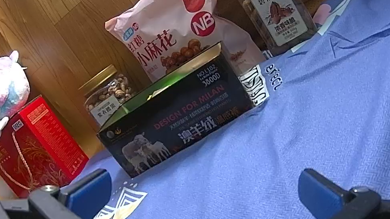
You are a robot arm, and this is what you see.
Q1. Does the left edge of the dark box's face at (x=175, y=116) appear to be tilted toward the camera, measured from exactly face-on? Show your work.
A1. Normal (right, down, forward): x=-0.08, y=0.35, z=-0.93
Result: nope

